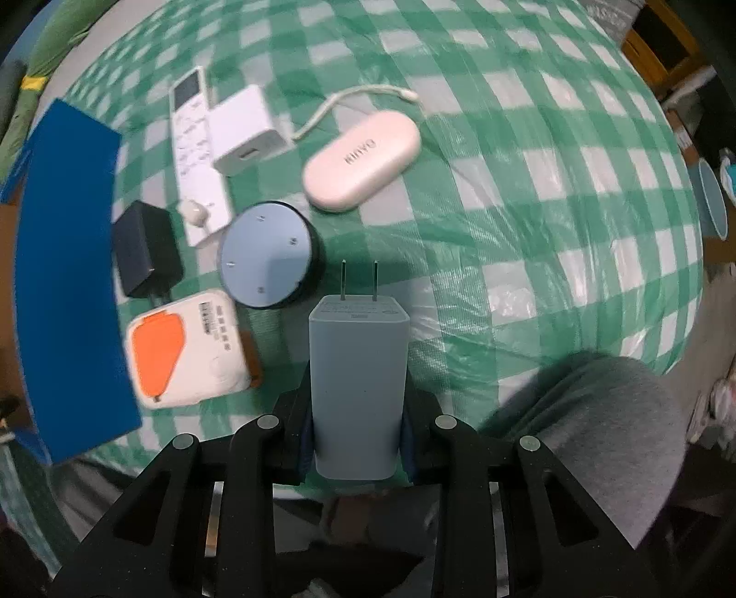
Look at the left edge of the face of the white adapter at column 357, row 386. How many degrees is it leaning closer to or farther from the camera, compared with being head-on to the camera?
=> 0°
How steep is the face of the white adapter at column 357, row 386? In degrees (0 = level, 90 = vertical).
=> 8°
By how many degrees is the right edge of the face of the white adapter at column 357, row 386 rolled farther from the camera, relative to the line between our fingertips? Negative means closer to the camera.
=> -1
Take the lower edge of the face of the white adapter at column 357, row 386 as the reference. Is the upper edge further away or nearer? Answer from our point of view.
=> Nearer
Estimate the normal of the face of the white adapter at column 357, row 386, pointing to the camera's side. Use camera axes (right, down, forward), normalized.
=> (0.03, 0.10, -0.99)
